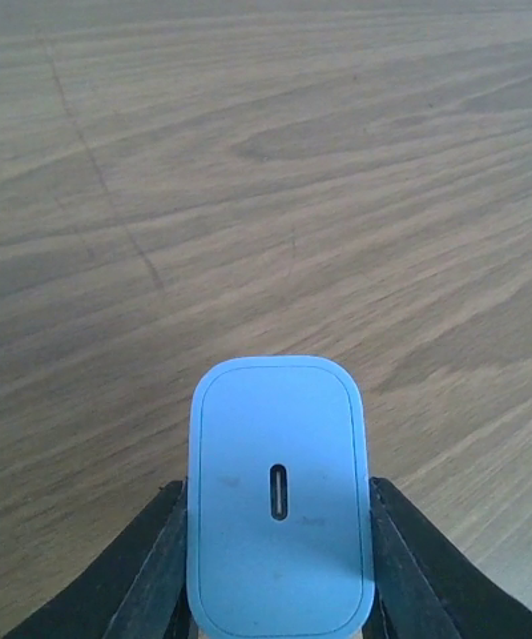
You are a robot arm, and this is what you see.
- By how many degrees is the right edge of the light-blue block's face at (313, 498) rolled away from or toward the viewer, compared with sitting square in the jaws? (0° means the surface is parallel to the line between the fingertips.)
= 5° away.
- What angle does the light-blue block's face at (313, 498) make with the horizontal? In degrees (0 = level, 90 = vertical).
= 17°.
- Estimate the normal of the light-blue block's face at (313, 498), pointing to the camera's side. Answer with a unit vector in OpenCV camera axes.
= x=0.06, y=-0.32, z=-0.95
